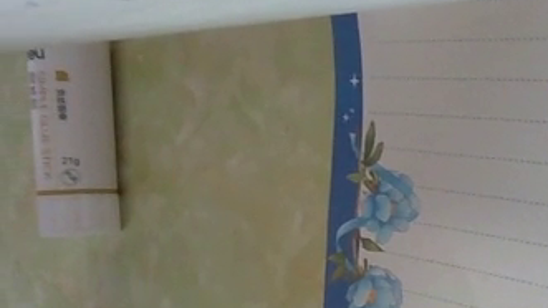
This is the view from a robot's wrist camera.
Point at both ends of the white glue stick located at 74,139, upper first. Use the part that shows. 67,40 and 81,235
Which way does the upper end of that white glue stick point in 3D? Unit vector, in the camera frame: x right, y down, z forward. x=-0.04, y=-1.00, z=0.06
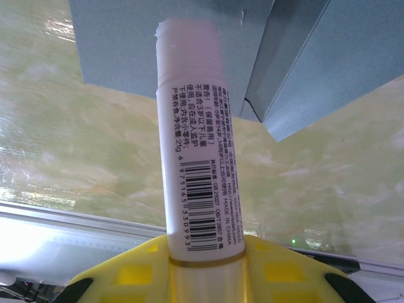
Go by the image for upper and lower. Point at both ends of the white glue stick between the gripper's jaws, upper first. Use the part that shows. 185,17 and 210,265
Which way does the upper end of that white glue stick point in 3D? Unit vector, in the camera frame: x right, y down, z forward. x=-0.10, y=-0.99, z=0.08
